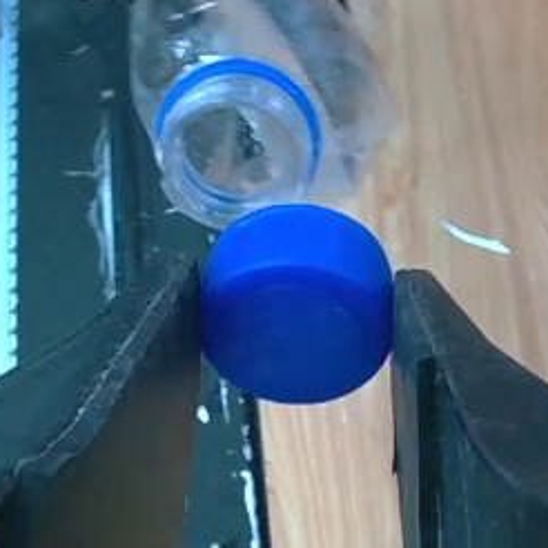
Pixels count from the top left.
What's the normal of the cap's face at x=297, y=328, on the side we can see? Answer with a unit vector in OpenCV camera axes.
x=-0.06, y=0.55, z=-0.83
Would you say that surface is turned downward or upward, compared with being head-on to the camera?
down
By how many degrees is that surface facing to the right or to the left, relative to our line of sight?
3° left
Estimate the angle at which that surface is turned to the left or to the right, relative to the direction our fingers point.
0°
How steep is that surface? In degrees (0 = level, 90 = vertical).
51°
